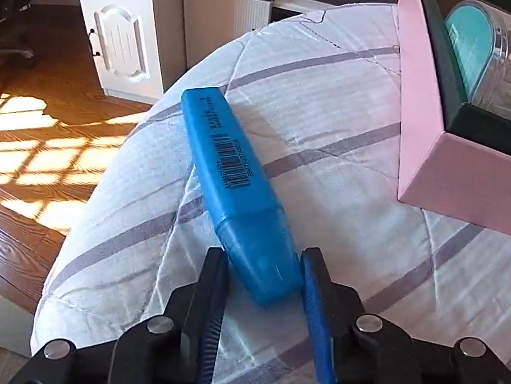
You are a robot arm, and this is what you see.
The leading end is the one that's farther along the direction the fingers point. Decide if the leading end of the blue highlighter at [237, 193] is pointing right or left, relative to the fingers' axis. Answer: left
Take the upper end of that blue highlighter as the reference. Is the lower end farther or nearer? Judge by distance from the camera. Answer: nearer
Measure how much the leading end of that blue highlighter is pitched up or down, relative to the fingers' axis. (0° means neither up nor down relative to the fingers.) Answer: up by 35°
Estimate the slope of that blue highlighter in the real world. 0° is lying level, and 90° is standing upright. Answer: 2°
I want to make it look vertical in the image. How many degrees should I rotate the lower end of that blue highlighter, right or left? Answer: turn it left by 22°
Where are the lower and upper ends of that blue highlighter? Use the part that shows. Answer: [282, 299] and [195, 86]
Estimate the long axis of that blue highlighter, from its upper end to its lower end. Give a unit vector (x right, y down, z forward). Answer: [0.34, 0.76, -0.55]
